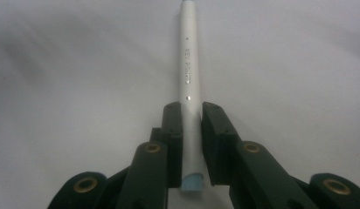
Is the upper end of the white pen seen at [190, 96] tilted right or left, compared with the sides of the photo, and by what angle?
Left by 2 degrees.
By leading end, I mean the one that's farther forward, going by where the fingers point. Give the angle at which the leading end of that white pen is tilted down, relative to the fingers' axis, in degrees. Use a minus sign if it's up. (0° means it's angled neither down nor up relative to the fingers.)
-42
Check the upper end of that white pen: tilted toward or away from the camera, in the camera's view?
Away.
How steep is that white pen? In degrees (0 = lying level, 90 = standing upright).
2 degrees.
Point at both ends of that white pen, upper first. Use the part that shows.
[186, 0] and [194, 190]
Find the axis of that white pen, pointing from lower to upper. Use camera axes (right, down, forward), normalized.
x=0.00, y=-0.87, z=0.50
